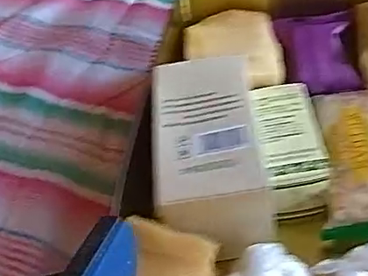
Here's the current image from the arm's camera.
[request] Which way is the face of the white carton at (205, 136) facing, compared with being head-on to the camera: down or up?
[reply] Up.
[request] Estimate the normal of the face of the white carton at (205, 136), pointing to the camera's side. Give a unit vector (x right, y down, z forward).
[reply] x=-0.17, y=-0.68, z=-0.71
